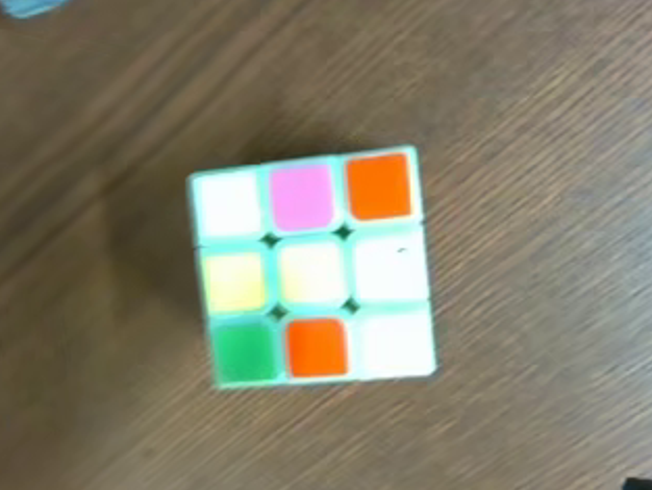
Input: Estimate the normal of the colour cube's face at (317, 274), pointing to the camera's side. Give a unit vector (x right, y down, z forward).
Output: [-0.07, 0.09, -0.99]
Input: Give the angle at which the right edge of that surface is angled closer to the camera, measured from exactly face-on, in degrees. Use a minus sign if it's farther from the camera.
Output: 5
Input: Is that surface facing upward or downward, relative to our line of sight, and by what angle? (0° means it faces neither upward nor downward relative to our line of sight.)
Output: downward by 8 deg
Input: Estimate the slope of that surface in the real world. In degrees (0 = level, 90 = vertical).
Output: 1 deg
